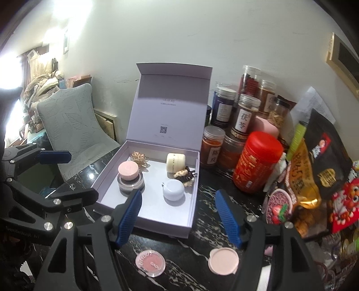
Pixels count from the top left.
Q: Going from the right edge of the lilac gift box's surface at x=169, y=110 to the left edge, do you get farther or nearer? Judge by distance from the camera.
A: Farther
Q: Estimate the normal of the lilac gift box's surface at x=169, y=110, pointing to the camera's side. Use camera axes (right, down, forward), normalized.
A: x=-0.09, y=-0.02, z=-1.00
